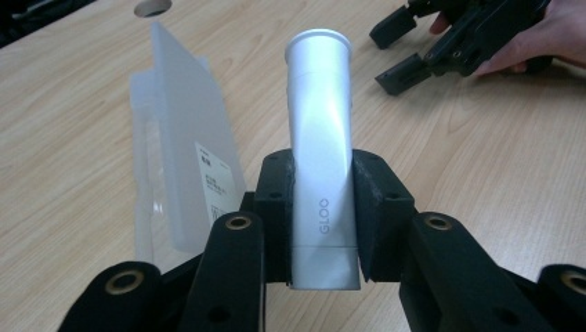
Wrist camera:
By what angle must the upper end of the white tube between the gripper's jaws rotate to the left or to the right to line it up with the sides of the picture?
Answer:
turn it 2° right
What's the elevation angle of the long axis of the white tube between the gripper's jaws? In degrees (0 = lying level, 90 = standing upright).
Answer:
16°
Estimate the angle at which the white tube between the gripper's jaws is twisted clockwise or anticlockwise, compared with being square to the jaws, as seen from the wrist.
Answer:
0°
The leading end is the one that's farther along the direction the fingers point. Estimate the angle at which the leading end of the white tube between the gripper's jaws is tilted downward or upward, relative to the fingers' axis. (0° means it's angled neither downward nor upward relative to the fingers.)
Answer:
54° up
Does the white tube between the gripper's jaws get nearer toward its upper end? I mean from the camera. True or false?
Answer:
false
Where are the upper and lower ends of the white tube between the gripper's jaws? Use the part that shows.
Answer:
(318, 29) and (325, 288)
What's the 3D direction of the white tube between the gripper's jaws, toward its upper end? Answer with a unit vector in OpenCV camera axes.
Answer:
x=0.00, y=-0.95, z=0.30
